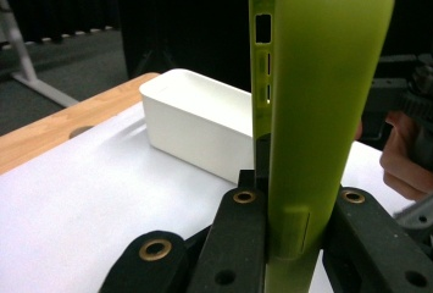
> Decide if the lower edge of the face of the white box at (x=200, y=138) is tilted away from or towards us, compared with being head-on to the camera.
away
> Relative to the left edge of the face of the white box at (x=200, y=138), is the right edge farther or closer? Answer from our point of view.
closer
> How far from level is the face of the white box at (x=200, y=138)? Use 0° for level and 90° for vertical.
87 degrees
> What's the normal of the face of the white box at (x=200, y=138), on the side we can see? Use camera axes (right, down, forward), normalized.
(-0.48, 0.57, -0.67)
